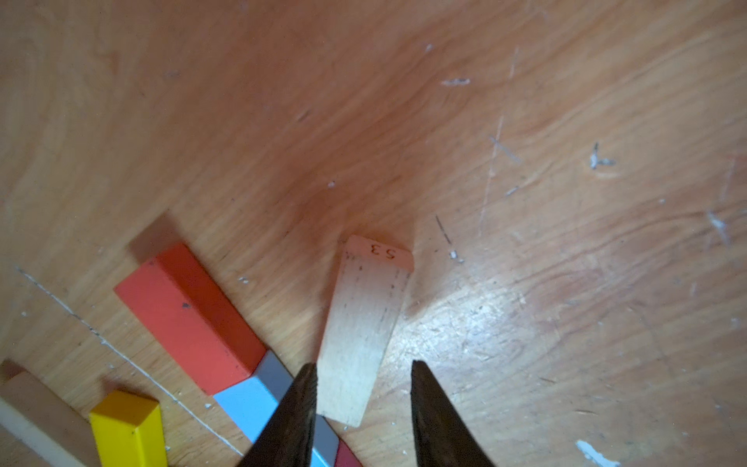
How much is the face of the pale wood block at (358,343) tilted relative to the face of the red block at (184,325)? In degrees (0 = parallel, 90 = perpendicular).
4°
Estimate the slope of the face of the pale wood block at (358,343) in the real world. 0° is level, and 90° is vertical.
4°
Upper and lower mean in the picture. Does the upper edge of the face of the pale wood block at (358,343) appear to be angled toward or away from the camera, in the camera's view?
Toward
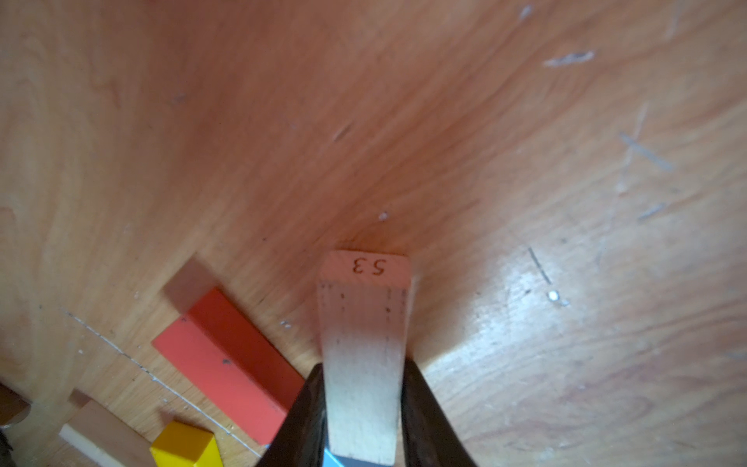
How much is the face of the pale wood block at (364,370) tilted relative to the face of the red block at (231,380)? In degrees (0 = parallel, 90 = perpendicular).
2°
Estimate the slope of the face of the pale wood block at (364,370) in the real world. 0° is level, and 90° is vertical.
3°
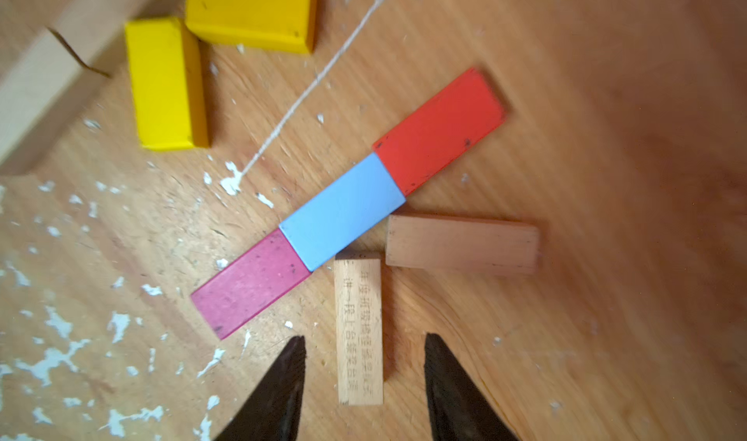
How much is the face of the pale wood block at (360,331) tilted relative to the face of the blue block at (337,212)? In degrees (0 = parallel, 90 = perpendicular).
1°
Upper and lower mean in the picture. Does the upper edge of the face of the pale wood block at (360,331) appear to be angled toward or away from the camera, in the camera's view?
Toward
